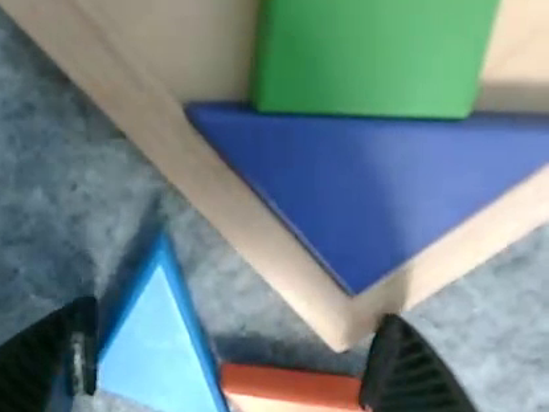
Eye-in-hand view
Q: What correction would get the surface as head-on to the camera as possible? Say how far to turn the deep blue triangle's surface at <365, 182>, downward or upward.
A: turn it 24° upward
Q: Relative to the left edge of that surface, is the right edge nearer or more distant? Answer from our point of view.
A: more distant
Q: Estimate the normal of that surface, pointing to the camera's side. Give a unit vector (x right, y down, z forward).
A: x=0.17, y=0.43, z=-0.89
